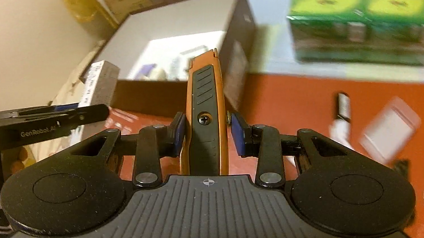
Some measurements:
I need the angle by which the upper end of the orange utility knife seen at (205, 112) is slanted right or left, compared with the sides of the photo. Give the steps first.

Ends: upper (207, 48); lower (204, 176)
Result: Right by 1°

